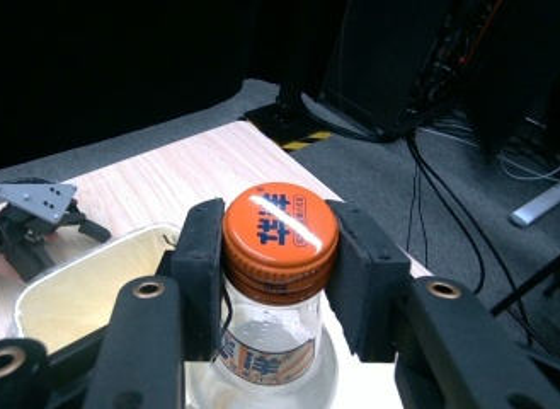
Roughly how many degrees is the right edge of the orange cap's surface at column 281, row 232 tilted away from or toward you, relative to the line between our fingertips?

0°.

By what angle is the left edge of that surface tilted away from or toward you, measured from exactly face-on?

7° toward.

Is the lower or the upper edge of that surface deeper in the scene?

Upper.

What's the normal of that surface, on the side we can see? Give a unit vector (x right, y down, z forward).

(0.09, -0.73, -0.68)

